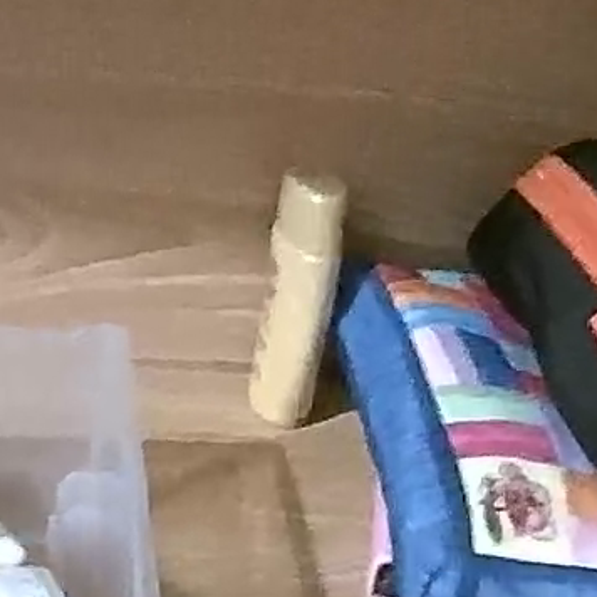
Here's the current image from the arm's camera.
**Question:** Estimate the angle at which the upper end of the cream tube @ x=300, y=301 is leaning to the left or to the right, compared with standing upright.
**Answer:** 1 degree left

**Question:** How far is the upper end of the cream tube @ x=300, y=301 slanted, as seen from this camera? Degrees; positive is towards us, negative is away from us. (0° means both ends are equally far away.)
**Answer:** 27

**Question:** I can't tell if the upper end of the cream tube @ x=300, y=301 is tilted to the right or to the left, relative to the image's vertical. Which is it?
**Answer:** right

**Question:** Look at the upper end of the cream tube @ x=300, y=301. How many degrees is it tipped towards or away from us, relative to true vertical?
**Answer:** 2 degrees towards

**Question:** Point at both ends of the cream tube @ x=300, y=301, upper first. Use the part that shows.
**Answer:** x=317, y=173 and x=277, y=429

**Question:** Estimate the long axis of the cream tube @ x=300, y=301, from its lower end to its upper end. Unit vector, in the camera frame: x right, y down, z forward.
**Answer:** x=0.15, y=-0.88, z=-0.45

